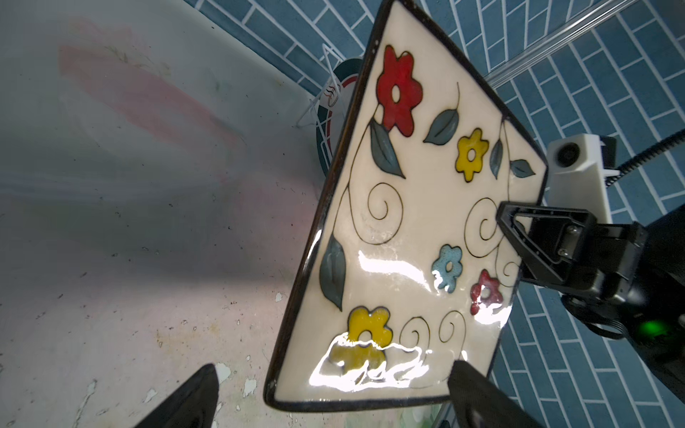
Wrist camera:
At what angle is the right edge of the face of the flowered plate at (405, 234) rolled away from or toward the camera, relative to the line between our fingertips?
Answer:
away by 29 deg
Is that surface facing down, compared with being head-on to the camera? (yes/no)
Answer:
yes
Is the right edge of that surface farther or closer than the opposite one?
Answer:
farther
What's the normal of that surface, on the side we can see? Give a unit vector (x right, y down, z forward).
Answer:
x=0.51, y=0.09, z=-0.86
